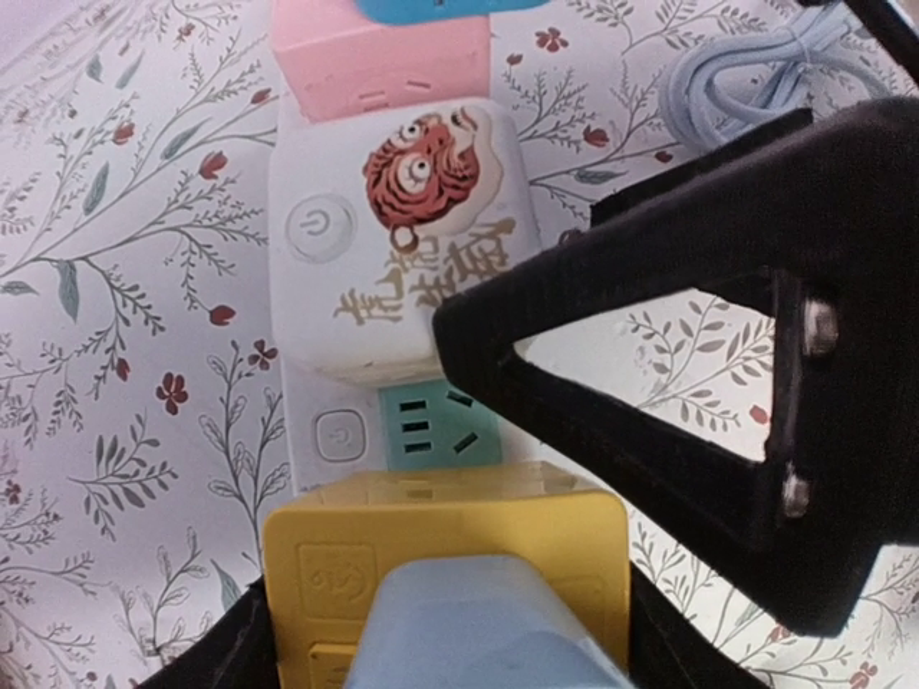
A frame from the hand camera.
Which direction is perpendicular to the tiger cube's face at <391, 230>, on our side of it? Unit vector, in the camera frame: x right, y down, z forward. [-0.02, -0.16, -0.99]
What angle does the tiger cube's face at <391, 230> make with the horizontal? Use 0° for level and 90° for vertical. 1°
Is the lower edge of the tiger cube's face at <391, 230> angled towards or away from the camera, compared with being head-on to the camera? Towards
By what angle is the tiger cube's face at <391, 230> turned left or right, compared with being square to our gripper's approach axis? Left by 1°
